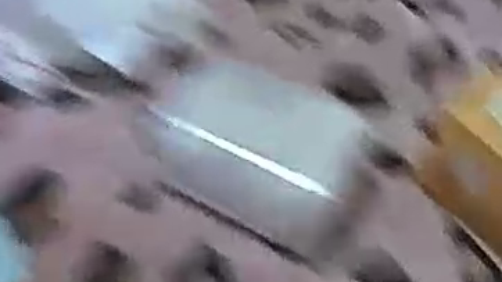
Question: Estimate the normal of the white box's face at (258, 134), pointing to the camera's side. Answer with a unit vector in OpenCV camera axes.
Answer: (0.08, -0.63, -0.77)

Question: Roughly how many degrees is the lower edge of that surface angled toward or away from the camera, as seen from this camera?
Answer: 40° toward the camera.

